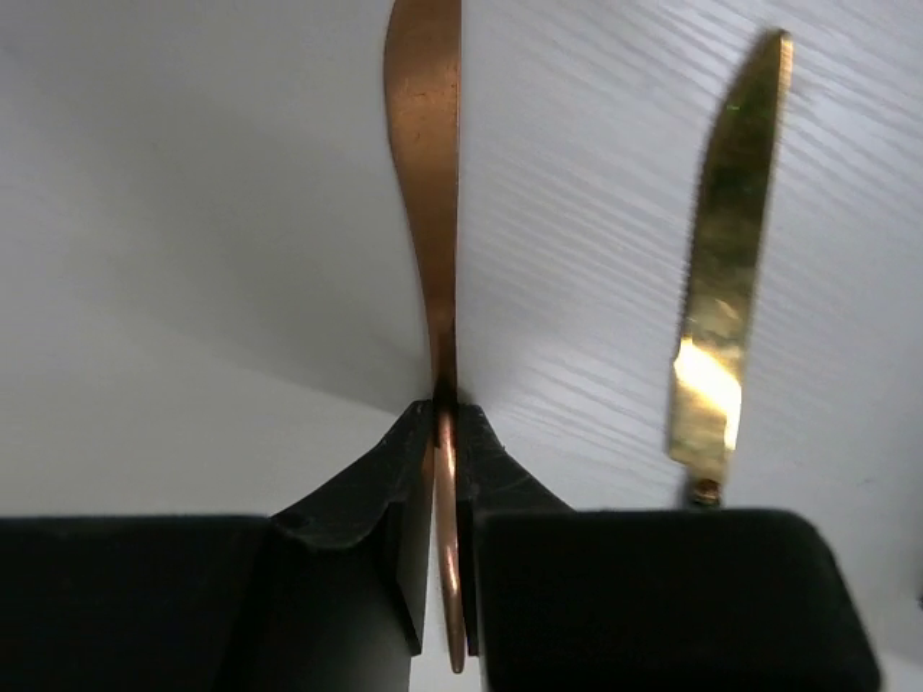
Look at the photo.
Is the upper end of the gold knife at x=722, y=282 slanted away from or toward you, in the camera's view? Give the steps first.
Ends: upper x=757, y=32; lower x=689, y=501
Axis, lower to upper (right, down, forward): x=-0.09, y=-0.88, z=-0.48
Result: Toward me.

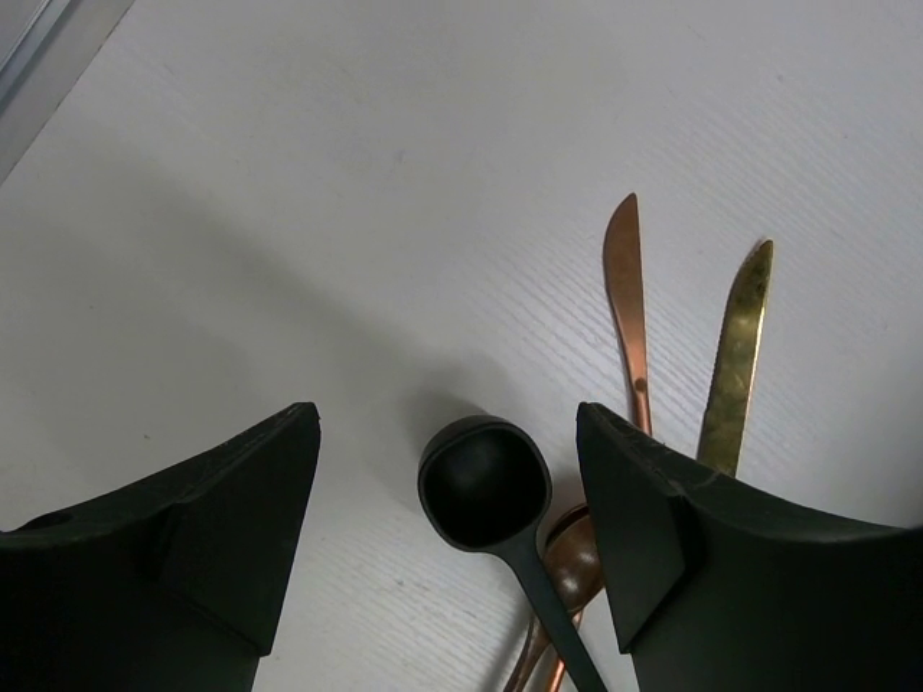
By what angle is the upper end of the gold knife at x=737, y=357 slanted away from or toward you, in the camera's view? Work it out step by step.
Ends: upper x=760, y=239; lower x=715, y=472
Axis, lower to upper (right, down, forward): x=0.16, y=-0.99, z=-0.05
Result: 0°.

